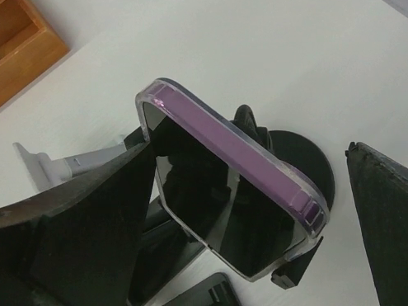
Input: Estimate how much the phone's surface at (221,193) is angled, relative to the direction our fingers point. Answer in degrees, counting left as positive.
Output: 34
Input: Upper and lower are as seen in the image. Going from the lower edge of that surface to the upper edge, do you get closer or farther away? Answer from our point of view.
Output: Closer
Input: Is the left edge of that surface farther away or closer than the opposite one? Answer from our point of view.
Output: Farther away
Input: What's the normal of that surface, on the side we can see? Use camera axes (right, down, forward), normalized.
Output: (-0.63, 0.65, -0.43)
